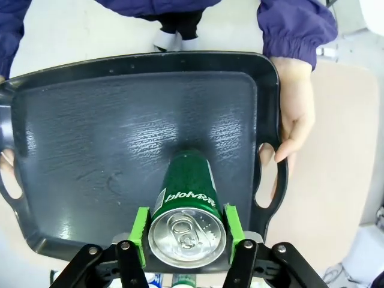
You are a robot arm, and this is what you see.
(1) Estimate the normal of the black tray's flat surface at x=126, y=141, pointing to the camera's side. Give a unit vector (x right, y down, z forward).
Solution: (0.00, 0.19, -0.98)
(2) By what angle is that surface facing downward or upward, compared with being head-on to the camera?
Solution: Downward by 11 degrees.
